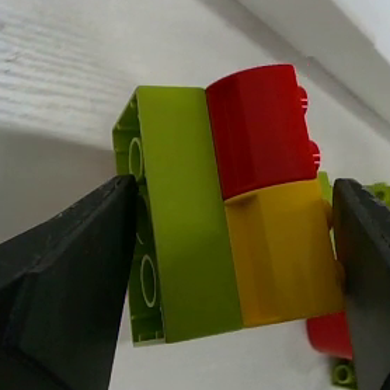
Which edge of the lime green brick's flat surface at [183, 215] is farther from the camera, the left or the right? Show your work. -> Normal (right, down, forward): x=0.20, y=-0.25, z=-0.95
Result: Right
